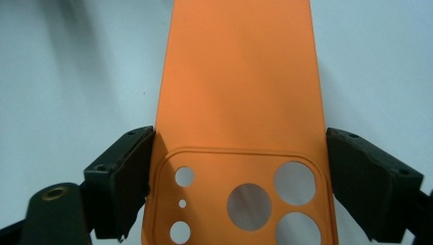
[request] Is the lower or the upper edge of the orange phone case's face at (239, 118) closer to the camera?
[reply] lower
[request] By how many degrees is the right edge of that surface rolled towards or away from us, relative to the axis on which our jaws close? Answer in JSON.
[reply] {"direction": "towards", "degrees": 1}
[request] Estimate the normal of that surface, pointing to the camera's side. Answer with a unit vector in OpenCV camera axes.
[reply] [-0.01, -0.36, -0.93]
